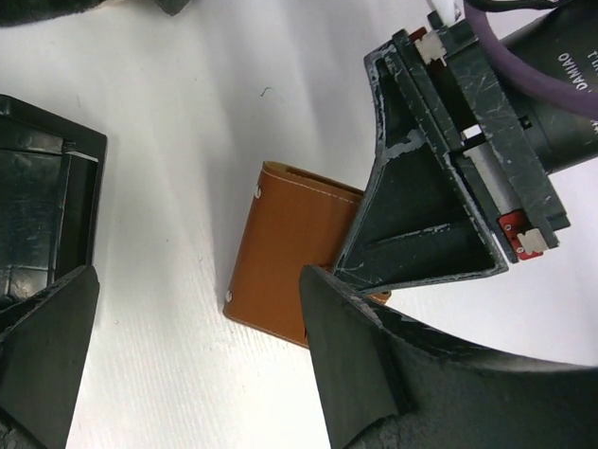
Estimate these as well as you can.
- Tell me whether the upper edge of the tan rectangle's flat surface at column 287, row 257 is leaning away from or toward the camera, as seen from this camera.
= toward
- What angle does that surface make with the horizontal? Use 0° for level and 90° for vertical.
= 40°
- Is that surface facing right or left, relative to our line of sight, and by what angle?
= left by 12°
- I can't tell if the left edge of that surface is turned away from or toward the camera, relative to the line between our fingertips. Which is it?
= away
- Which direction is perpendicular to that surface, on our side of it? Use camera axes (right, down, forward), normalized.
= (-0.15, 0.38, -0.91)
